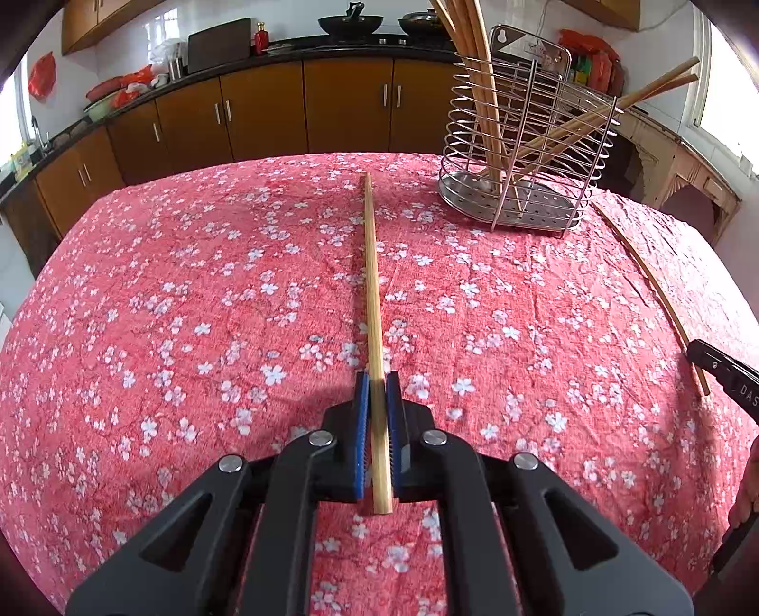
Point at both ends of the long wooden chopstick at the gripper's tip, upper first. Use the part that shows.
(x=367, y=172) and (x=383, y=513)
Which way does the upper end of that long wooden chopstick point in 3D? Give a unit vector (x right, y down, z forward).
[-0.05, -0.78, 0.63]
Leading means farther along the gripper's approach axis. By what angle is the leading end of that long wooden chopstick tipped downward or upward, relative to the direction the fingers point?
36 deg upward.
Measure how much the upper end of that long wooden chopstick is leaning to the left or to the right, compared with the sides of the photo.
3 deg to the left.
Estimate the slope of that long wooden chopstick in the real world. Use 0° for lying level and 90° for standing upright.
0 deg.
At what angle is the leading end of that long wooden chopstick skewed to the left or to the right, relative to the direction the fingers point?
3 deg to the left.
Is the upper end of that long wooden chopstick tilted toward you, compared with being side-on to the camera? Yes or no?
No.
